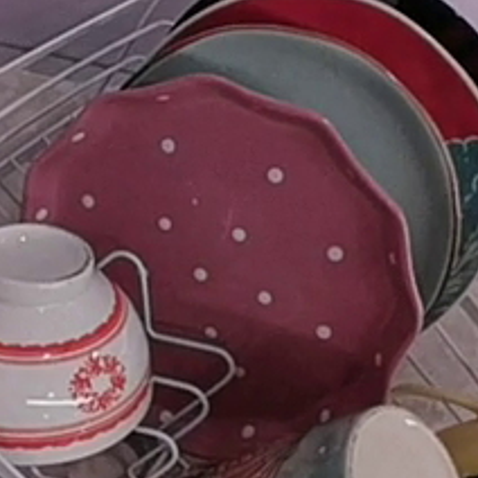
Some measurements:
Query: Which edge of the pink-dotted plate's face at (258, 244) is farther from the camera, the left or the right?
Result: the left edge
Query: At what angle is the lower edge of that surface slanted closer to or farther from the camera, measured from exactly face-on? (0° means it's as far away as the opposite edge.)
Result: 23 deg farther from the camera
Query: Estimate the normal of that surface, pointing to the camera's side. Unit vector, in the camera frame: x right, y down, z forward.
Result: x=-0.28, y=0.37, z=-0.88
